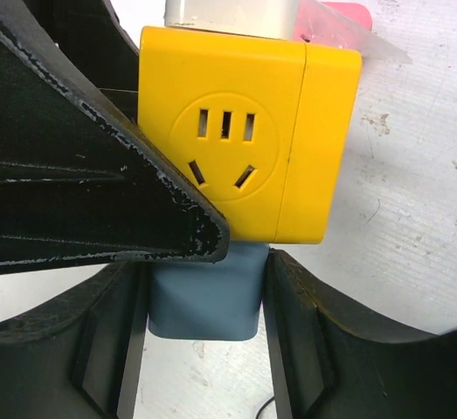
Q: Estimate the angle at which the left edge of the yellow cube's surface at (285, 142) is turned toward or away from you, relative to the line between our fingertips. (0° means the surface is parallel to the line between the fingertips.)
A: Toward me by 5°
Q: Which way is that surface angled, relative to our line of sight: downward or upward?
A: Downward
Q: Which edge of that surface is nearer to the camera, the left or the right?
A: The left edge
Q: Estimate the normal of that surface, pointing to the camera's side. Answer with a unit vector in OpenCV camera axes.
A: [0.12, 0.36, -0.93]
